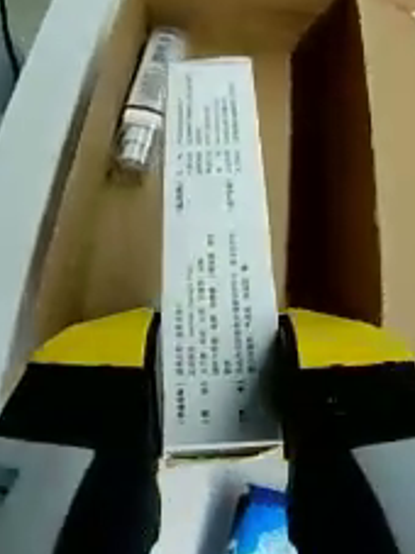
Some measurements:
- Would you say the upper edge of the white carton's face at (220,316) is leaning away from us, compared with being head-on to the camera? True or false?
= True
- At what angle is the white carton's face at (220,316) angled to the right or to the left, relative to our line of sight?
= 1° left
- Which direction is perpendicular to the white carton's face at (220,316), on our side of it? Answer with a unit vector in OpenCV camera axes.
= (-0.04, -0.43, -0.90)
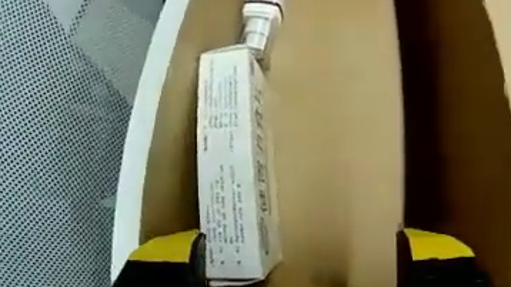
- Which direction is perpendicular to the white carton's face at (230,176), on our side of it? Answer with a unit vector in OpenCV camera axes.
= (-0.17, -0.22, -0.96)
